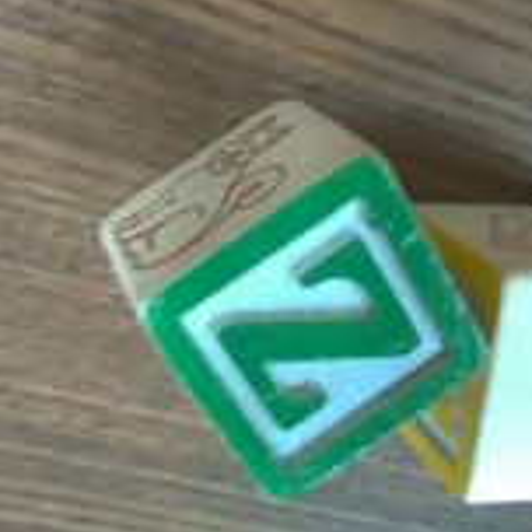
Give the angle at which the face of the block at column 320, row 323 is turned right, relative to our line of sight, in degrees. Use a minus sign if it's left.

18

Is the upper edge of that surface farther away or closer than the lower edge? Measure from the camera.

Closer.

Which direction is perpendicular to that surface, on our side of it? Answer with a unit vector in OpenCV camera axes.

(0.25, 0.32, -0.91)

